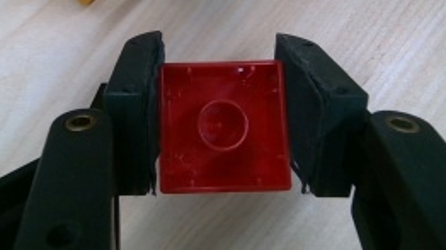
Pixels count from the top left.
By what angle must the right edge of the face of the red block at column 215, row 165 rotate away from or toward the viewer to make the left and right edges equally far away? Turn it 4° toward the viewer
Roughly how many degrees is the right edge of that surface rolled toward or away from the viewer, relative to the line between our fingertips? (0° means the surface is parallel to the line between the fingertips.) 0°
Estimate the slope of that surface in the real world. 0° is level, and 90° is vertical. 2°
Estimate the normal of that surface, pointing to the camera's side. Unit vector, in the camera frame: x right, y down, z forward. (0.09, -0.07, -0.99)
